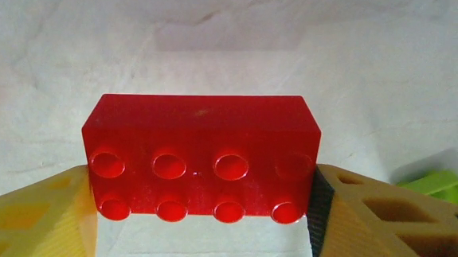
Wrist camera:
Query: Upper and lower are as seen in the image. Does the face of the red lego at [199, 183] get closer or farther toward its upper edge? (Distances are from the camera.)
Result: closer
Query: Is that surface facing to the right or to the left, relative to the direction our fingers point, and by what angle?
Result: 1 degree left
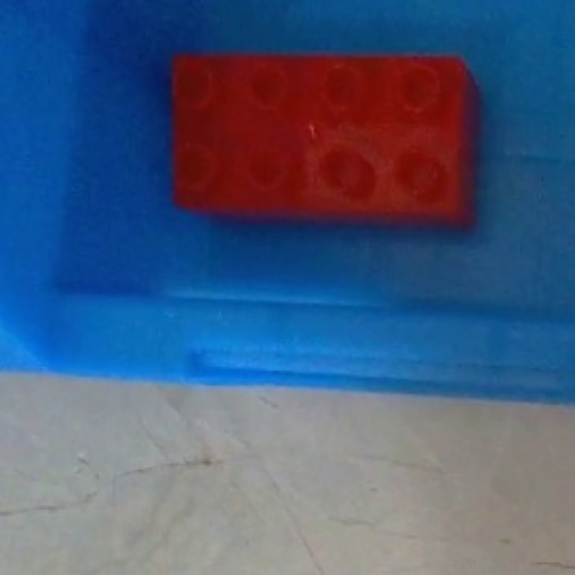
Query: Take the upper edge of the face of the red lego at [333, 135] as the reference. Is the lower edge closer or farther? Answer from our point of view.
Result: closer
